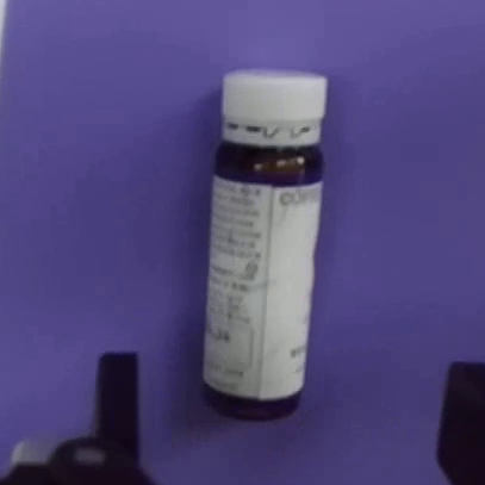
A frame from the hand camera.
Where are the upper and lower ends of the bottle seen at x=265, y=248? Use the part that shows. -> x=283, y=71 and x=247, y=419
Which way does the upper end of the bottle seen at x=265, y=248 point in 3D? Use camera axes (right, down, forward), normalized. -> x=0.08, y=-0.95, z=-0.30
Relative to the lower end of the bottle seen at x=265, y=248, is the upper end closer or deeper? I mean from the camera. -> Closer
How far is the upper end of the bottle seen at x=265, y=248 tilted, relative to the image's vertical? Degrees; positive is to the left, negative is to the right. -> -6
